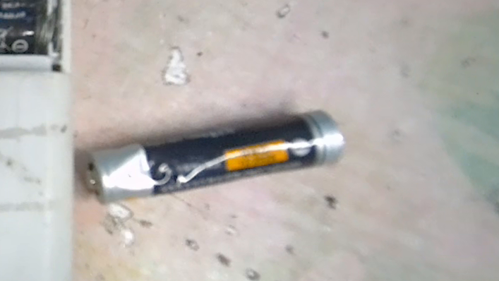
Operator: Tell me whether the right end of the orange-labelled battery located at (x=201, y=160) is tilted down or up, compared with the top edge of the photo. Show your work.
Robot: Ends: right (x=342, y=133); left (x=88, y=183)
Result: Up
